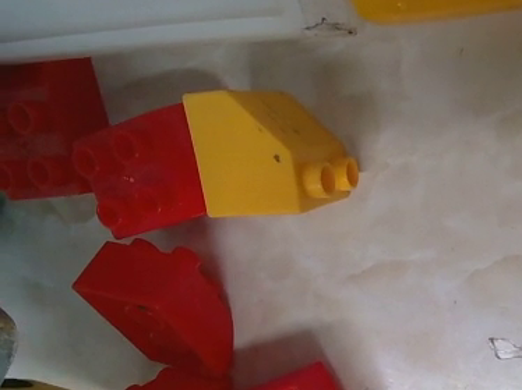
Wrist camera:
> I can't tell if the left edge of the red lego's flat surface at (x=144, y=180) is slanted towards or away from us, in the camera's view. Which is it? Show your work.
Normal (right, down, forward): (-0.52, 0.05, -0.85)
Result: away from us
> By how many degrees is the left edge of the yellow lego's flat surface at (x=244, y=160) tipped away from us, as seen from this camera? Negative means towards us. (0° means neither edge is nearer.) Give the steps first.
Normal (right, down, forward): (-0.54, 0.15, -0.83)
Result: 34
